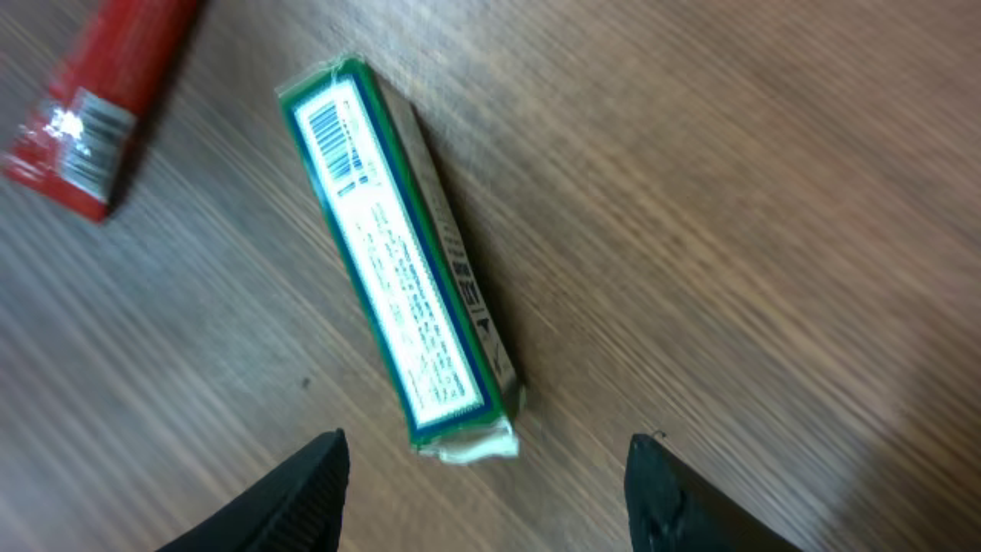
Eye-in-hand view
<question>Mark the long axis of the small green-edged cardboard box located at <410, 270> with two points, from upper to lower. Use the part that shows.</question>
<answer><328, 63> and <488, 467></answer>
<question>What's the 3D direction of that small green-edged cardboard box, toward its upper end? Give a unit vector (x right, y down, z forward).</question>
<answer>(-0.38, -0.92, 0.07)</answer>
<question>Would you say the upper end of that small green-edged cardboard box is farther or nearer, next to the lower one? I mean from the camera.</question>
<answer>Farther</answer>
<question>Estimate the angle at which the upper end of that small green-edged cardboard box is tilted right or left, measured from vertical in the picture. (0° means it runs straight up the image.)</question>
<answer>22° left</answer>
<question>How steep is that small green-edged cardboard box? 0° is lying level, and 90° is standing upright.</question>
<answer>1°</answer>
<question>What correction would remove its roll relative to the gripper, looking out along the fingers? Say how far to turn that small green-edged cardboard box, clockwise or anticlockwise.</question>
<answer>Turn it 25° clockwise</answer>
